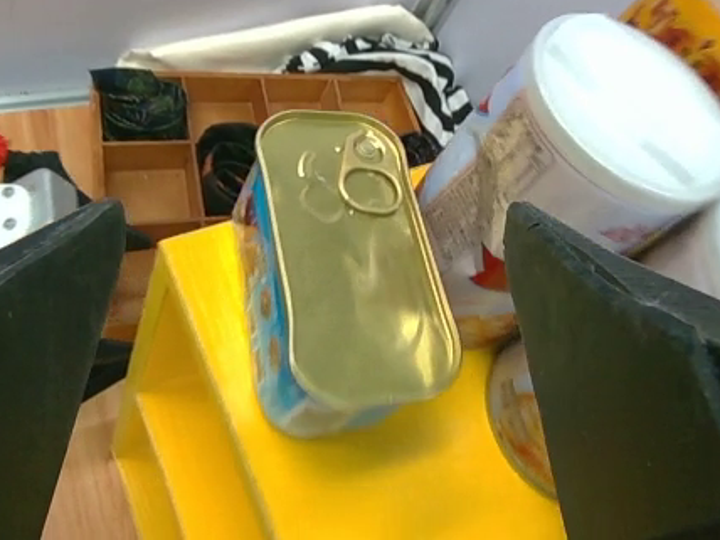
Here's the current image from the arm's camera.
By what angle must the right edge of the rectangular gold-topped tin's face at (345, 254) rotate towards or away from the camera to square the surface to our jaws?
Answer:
Turn it towards the camera by 18°
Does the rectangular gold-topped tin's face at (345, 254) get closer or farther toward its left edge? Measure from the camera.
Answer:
Closer
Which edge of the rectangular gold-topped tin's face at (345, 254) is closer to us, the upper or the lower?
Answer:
The lower edge
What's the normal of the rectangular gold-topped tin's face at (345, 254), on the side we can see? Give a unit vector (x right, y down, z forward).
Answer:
(0.34, -0.39, -0.86)
